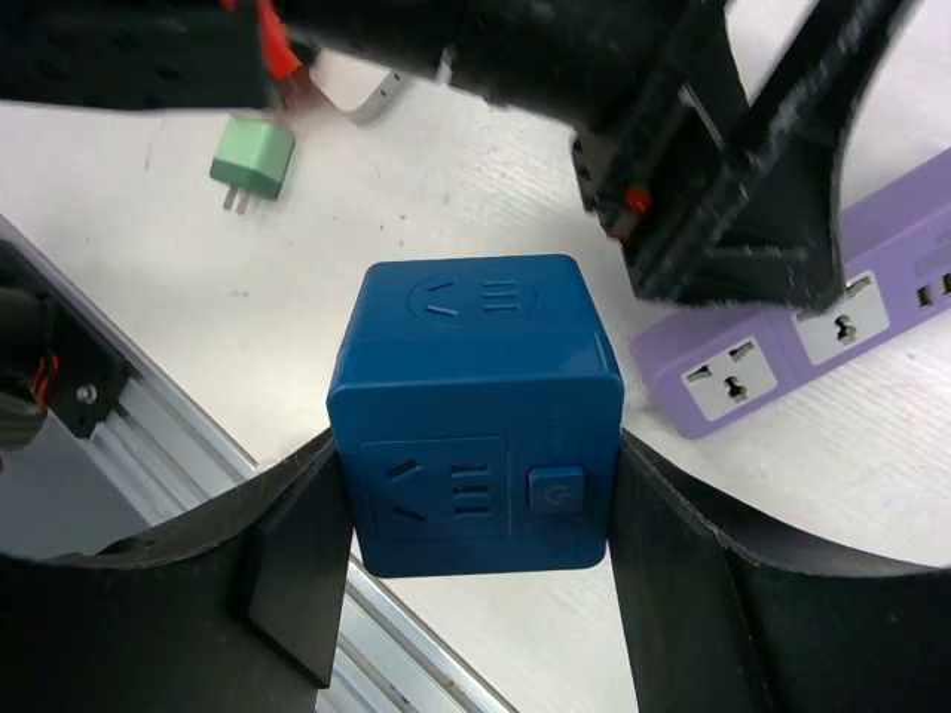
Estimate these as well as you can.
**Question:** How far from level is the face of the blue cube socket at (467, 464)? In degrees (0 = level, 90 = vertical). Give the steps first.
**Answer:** Normal (right, down, forward): [0.01, 0.48, -0.88]
Up: [-0.37, -0.08, -0.92]
Result: 40 degrees.

